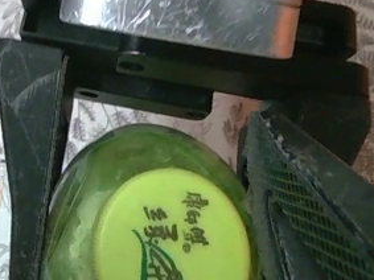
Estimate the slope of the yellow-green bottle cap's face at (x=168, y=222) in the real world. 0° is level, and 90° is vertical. 8 degrees
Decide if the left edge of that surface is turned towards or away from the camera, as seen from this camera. towards
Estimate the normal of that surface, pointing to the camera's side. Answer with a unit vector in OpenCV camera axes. [0.18, -0.07, -0.98]
